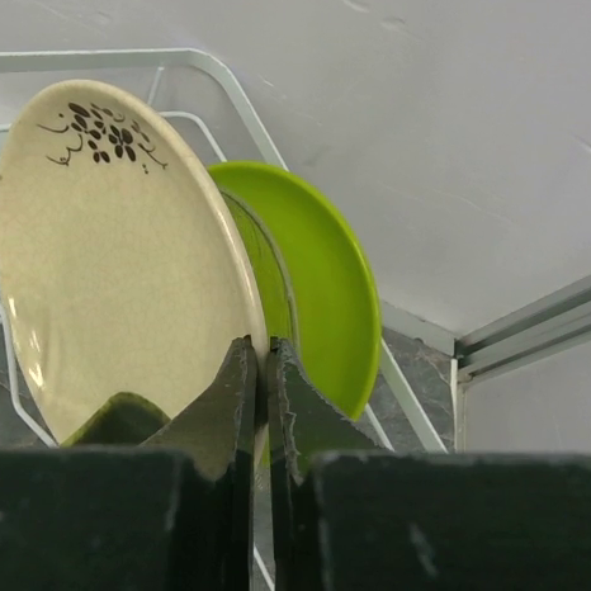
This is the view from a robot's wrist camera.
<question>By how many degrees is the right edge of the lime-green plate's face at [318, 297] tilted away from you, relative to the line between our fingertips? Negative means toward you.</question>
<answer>-19</answer>
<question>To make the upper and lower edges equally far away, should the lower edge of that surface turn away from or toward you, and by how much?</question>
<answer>turn it 1 degree toward me</answer>
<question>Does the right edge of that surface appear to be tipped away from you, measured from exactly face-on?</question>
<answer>no</answer>
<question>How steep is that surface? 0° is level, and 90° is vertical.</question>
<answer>52 degrees</answer>
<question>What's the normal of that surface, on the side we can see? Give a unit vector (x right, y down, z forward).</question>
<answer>x=-0.28, y=0.01, z=-0.96</answer>
